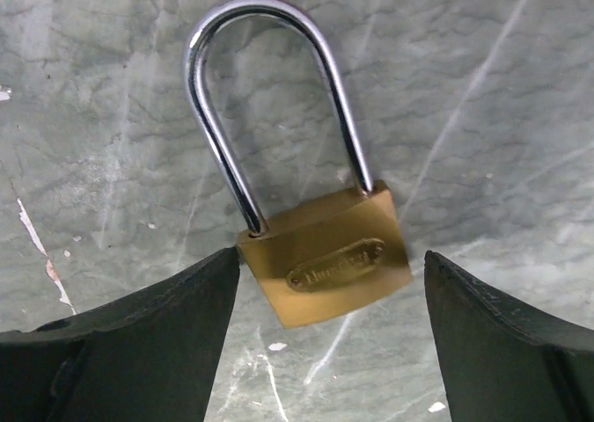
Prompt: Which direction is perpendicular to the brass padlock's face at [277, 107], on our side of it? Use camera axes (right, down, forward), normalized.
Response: x=-0.02, y=0.50, z=-0.86

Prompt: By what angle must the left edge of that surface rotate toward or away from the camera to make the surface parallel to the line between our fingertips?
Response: turn it away from the camera by 5°

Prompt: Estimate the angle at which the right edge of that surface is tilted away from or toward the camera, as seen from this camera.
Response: toward the camera by 4°

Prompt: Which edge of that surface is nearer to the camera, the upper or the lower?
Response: the upper edge

